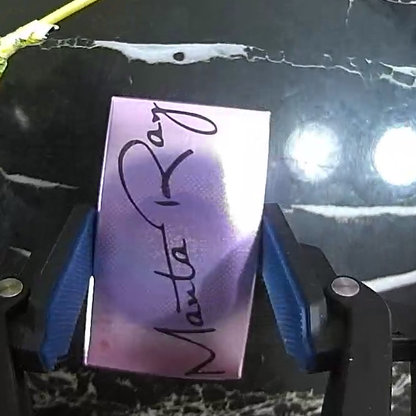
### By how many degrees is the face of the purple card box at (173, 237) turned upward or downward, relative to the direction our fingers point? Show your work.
Normal (right, down, forward): x=0.07, y=0.04, z=-1.00
Fingers: x=-0.07, y=-0.49, z=0.87
Result: 27° up

